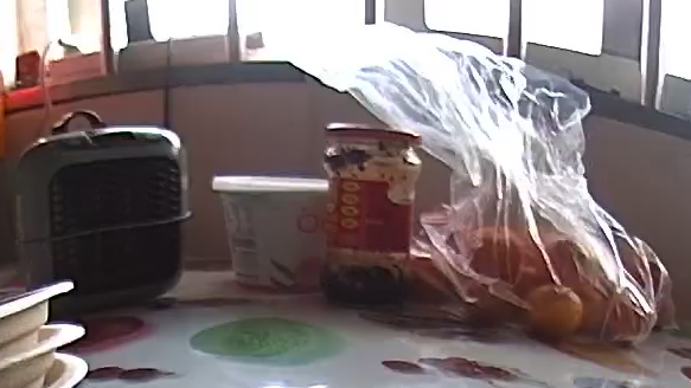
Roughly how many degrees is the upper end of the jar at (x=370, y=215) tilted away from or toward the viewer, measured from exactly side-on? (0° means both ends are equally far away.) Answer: 5° toward
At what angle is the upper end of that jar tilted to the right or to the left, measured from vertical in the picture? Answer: 2° right
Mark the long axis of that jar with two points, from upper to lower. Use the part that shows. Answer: (x=373, y=125) and (x=366, y=306)
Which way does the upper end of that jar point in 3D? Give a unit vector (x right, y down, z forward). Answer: [0.04, -1.00, -0.06]
